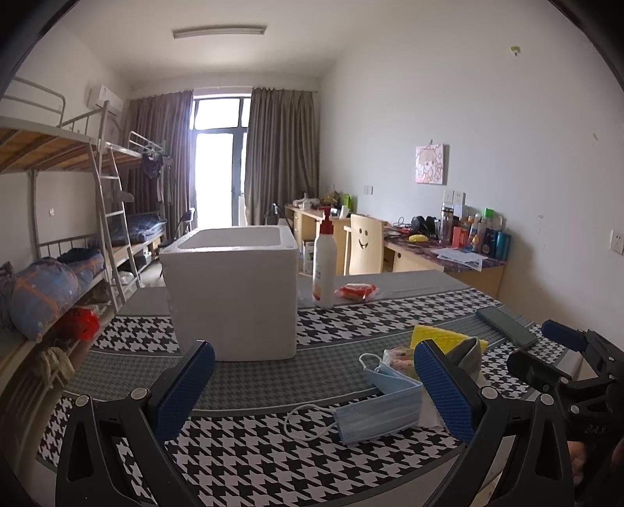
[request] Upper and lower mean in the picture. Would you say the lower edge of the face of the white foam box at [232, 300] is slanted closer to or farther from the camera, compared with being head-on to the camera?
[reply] Farther
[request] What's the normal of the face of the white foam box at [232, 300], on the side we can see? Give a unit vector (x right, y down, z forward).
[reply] (0.18, 0.27, -0.95)
